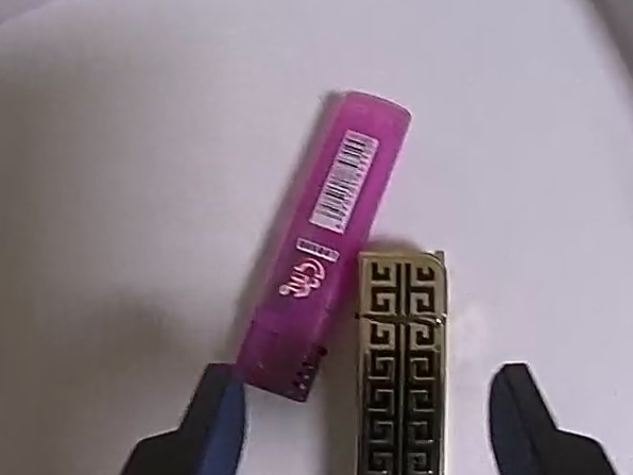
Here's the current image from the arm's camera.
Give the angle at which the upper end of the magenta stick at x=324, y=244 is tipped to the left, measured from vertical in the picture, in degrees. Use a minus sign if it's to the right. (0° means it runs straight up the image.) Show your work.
Ends: upper x=380, y=98; lower x=269, y=391
Result: -21
